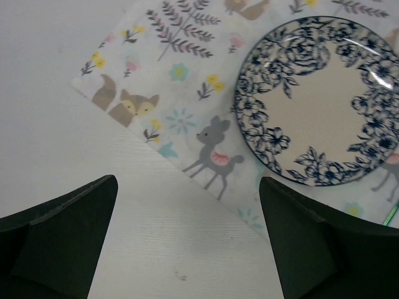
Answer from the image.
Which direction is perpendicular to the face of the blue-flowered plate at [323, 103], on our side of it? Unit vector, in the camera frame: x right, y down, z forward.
(-0.05, -0.05, -1.00)
